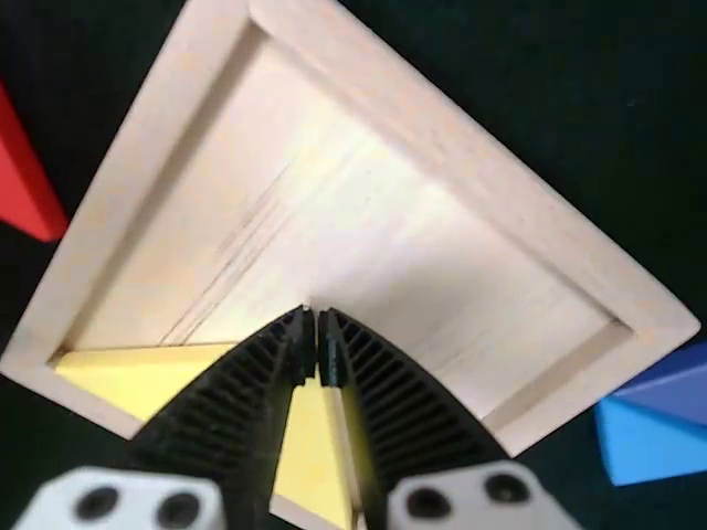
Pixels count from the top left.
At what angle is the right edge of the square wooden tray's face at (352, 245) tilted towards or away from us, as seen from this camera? towards by 2 degrees
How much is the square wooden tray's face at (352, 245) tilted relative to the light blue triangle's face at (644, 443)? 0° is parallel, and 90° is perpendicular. 5 degrees
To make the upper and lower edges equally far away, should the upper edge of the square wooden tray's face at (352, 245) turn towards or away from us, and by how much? turn it away from us by 27 degrees
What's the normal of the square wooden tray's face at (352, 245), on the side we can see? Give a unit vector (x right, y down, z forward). x=-0.02, y=0.49, z=-0.87
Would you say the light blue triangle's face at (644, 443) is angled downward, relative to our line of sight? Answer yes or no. yes
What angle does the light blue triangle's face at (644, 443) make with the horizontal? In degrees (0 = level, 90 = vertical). 4 degrees
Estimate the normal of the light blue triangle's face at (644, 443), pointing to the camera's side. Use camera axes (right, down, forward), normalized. x=-0.03, y=0.42, z=-0.91
